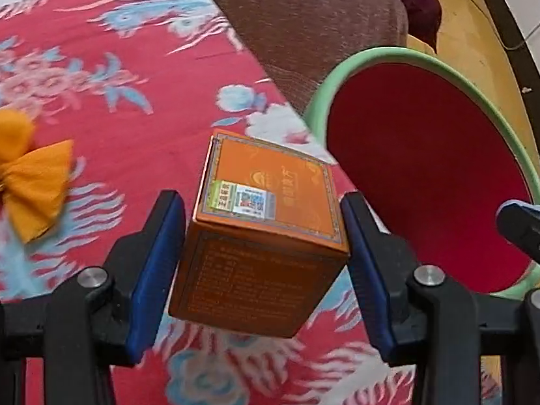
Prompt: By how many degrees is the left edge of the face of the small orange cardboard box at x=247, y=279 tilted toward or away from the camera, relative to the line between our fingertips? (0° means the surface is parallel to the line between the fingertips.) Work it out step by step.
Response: Normal (right, down, forward): (0.00, 0.64, -0.77)
Line between the fingertips: (1.00, 0.00, 0.02)
Result: Away from the camera by 1 degree.

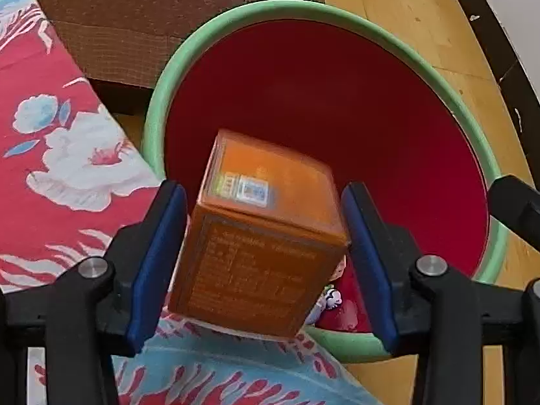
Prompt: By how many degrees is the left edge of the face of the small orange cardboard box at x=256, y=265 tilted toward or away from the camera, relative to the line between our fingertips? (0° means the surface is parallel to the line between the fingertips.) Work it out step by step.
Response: Normal (right, down, forward): (-0.02, 0.53, -0.84)
Line between the fingertips: (1.00, 0.00, 0.02)
Result: Away from the camera by 2 degrees.

